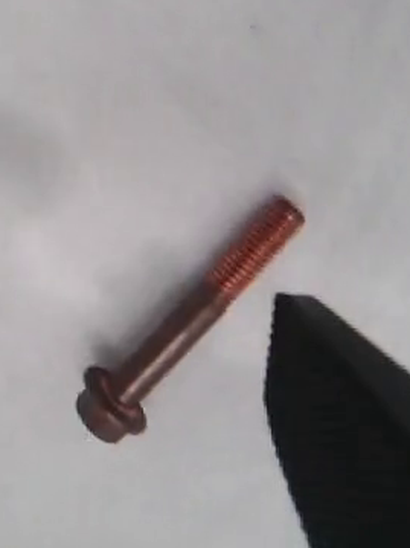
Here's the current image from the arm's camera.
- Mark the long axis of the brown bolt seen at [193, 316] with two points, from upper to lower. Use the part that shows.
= [294, 206] and [90, 431]
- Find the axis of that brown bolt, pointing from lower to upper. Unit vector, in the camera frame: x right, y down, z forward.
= [0.65, -0.72, -0.23]
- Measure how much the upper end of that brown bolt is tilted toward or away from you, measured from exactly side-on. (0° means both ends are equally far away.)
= toward me by 17°
